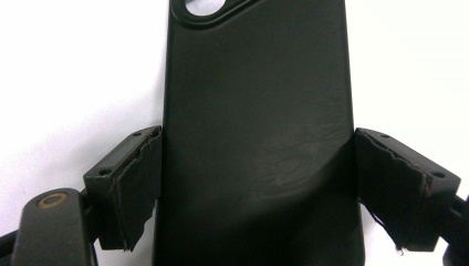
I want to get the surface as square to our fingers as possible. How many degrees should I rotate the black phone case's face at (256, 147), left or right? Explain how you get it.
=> Normal (right, down, forward): (-0.03, -0.11, -0.99)
Fingers: (0.00, -0.30, 0.95)
Result: turn it right by 2°
